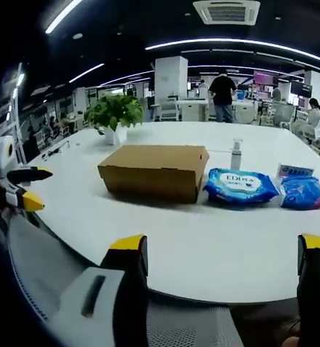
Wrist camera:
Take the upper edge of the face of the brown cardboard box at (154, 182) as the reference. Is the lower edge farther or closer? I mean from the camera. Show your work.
Normal (right, down, forward): (-0.37, 0.52, -0.77)
Result: Farther.
